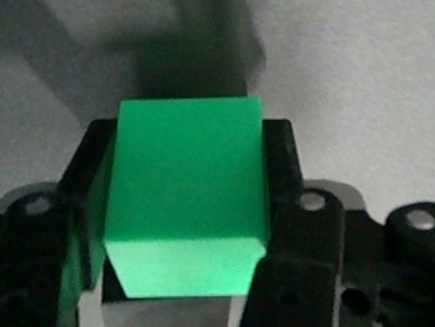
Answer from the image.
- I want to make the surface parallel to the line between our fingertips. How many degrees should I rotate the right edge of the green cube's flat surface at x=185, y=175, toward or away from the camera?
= Turn it 1° away from the camera.
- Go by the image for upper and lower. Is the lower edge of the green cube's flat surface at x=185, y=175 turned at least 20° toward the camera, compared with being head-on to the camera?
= Yes.
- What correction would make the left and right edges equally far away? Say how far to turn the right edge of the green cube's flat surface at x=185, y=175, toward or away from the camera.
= Turn it 6° away from the camera.
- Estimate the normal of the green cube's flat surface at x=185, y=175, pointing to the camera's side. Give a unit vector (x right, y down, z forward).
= (-0.06, -0.49, -0.87)
